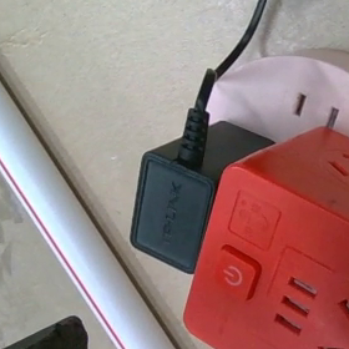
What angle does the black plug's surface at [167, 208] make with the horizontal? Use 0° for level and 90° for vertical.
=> 5 deg
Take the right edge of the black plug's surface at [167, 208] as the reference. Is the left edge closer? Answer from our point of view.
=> No
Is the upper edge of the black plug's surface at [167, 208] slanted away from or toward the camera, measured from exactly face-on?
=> Toward
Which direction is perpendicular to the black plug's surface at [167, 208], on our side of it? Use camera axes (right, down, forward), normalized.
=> [-0.59, 0.17, -0.79]
